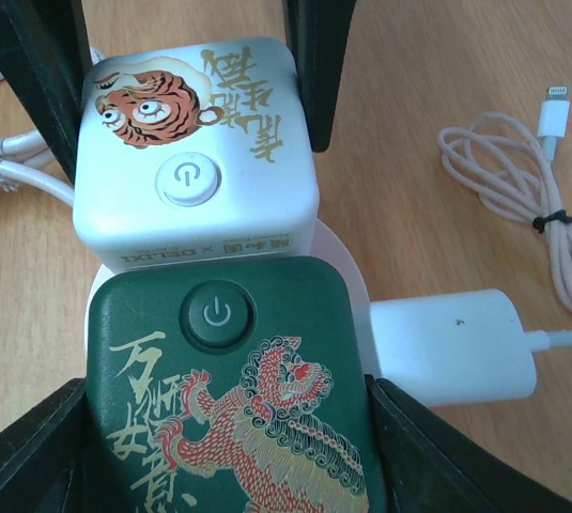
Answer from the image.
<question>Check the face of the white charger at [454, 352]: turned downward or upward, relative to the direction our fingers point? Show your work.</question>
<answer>Normal (right, down, forward): [0.12, -0.23, -0.97]
Fingers: [-0.12, -0.44, 0.89]
Result: Up</answer>
